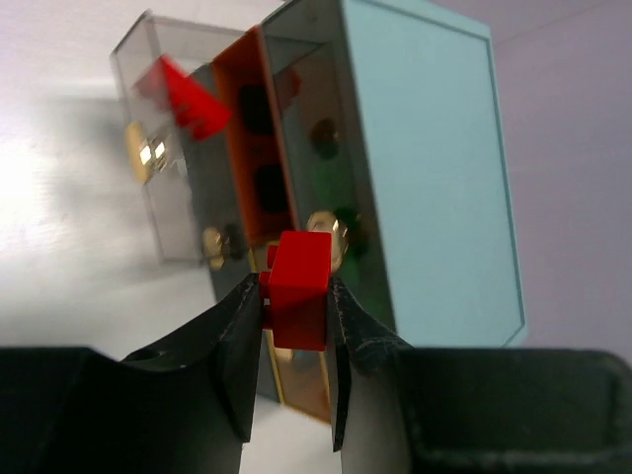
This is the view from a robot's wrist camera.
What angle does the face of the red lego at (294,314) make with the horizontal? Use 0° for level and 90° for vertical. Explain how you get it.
Normal (right, down, forward): (-0.12, 0.55, -0.83)
Up: (0.70, -0.05, -0.71)
Result: 61°
